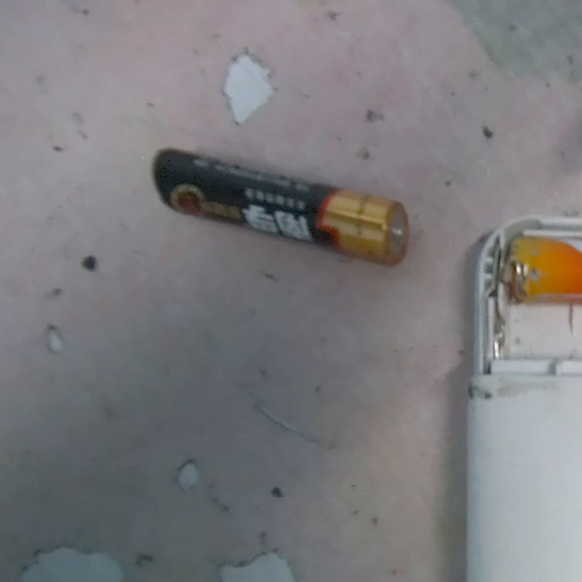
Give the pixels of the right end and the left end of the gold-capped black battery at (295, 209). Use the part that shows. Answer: (408, 238) and (153, 174)
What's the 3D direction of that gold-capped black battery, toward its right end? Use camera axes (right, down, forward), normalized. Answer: (0.83, 0.14, -0.54)
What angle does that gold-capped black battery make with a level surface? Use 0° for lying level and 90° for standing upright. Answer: 0°.
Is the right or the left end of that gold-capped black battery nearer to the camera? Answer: Right.
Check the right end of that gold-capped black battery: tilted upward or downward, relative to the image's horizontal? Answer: Down.
